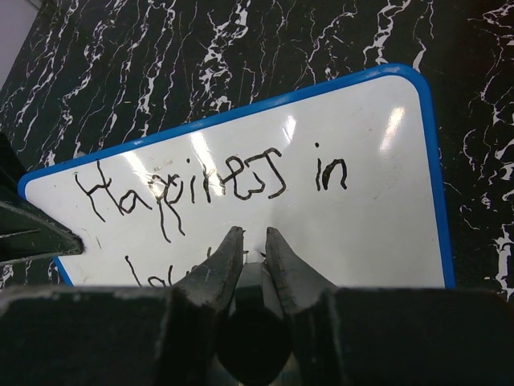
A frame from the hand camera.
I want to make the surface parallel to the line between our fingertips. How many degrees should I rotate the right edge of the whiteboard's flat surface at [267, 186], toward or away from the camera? turn it away from the camera by 13°
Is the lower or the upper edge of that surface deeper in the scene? the lower edge
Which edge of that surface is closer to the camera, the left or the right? the right edge
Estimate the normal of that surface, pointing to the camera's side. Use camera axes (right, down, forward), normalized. x=-0.24, y=0.32, z=-0.92
